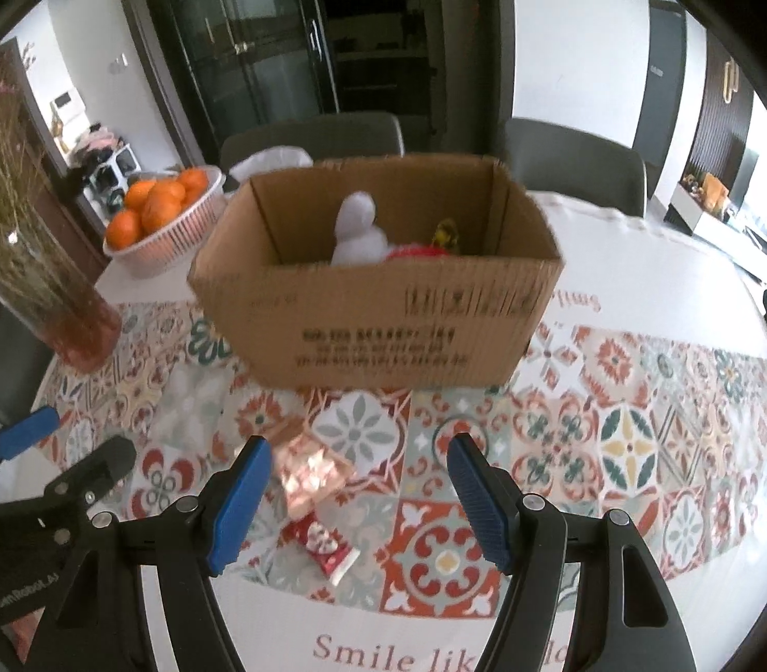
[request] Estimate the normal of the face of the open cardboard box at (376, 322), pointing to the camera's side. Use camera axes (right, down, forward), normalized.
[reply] (-0.02, 0.82, -0.57)
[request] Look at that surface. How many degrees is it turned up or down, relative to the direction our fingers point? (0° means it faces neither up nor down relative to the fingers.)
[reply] 44° down
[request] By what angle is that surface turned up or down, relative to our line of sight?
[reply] 52° down
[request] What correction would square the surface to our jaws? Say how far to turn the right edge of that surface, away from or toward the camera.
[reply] Turn it 4° away from the camera
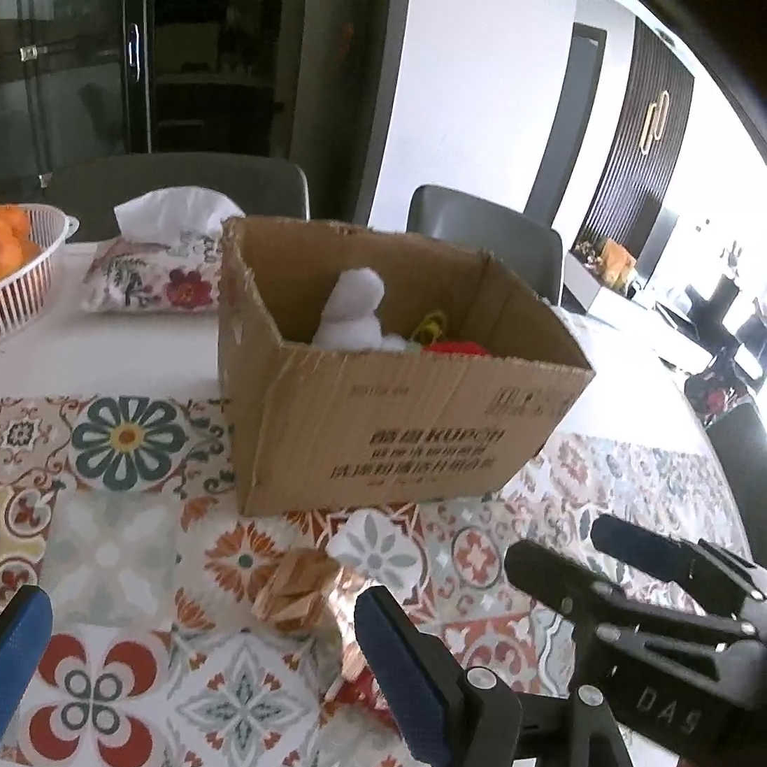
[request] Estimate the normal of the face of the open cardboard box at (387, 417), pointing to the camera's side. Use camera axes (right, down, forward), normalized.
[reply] (0.32, 0.71, -0.63)
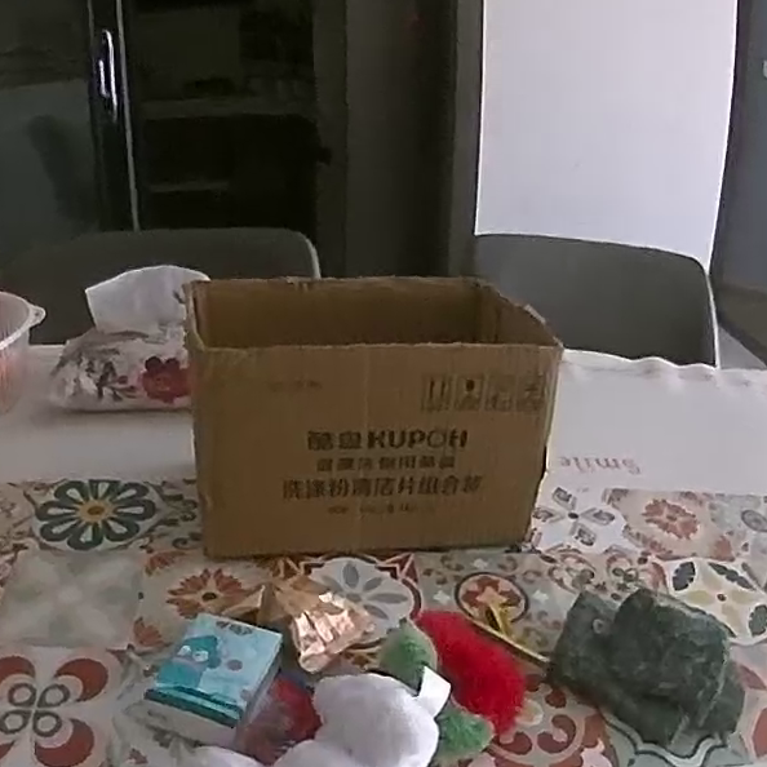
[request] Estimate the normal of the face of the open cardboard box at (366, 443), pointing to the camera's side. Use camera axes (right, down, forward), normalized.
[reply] (0.23, 0.41, -0.88)
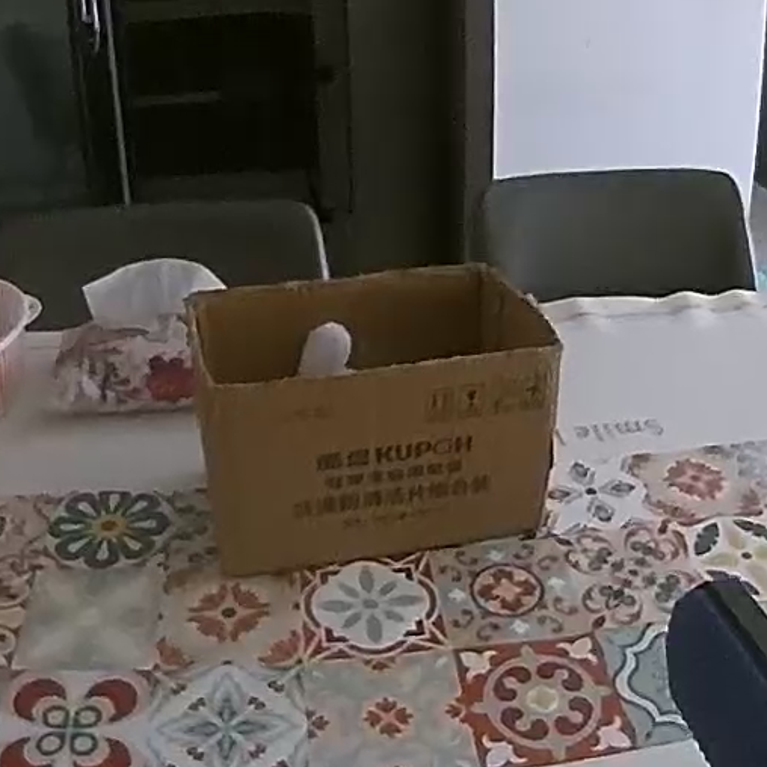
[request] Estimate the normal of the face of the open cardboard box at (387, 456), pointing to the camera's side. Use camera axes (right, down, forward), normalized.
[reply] (0.23, 0.48, -0.84)
